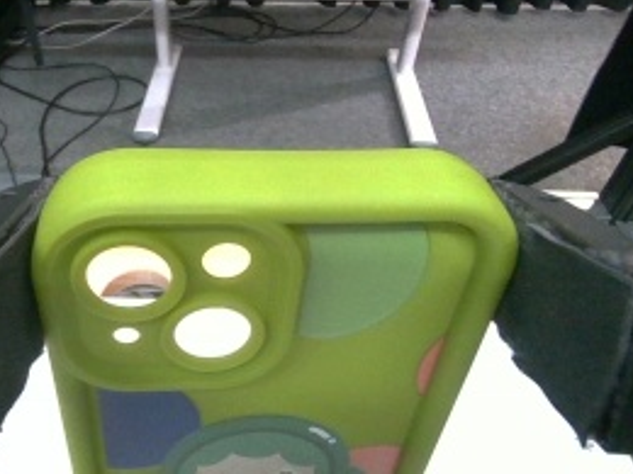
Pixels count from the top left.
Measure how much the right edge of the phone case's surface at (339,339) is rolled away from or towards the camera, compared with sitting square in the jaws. 3 degrees away from the camera.
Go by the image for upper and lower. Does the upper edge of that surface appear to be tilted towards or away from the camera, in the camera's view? Towards the camera.
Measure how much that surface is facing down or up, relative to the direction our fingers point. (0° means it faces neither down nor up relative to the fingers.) 7 degrees down.
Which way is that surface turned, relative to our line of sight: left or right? Right.
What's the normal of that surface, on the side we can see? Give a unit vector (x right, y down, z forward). (0.23, 0.51, -0.83)
